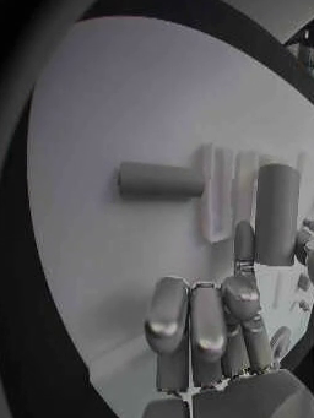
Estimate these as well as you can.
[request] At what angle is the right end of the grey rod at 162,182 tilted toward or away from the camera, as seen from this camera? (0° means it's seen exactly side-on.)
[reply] away by 11 degrees
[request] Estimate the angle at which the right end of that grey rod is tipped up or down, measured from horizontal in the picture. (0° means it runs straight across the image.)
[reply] down by 3 degrees
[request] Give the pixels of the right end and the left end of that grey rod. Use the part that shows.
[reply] 205,186 and 117,181
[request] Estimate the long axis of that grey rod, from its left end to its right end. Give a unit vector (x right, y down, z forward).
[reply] [0.99, 0.01, 0.15]
